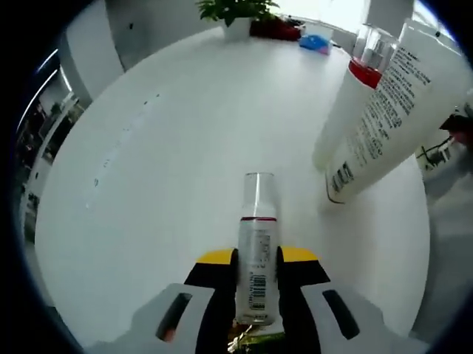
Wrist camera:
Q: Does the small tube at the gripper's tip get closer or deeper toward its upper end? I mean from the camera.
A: deeper
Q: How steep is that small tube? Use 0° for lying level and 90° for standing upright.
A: 9°
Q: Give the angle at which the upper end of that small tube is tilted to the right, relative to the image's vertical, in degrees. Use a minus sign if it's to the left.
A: 1
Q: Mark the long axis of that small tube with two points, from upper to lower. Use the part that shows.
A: (259, 172) and (257, 324)
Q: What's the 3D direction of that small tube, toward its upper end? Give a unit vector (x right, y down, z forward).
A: x=0.08, y=-0.79, z=0.60
